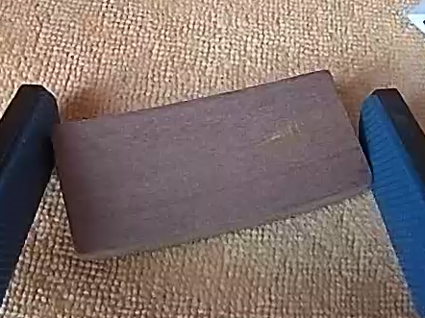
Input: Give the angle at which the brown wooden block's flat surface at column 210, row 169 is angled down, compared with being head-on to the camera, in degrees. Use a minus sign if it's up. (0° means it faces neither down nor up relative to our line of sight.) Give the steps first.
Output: Normal (right, down, forward): x=0.11, y=-0.23, z=-0.97
Result: -12
